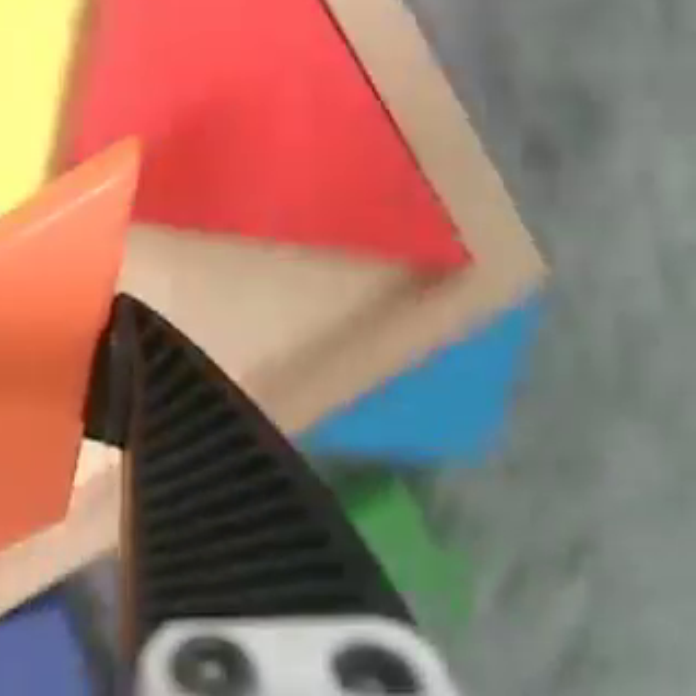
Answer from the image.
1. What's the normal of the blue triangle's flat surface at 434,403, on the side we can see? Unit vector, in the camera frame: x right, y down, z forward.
(0.35, 0.42, -0.84)
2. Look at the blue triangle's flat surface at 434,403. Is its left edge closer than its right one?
yes
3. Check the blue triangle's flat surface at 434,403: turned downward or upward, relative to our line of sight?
down
